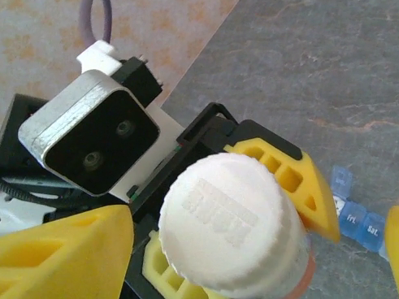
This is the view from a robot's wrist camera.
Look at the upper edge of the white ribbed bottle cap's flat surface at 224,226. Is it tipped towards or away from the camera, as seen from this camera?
away
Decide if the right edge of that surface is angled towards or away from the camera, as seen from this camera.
towards
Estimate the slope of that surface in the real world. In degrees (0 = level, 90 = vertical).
24 deg
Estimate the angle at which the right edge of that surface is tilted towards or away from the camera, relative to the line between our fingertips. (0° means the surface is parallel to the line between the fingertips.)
8 deg towards
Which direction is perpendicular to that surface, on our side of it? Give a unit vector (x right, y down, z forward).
[-0.30, -0.36, -0.88]
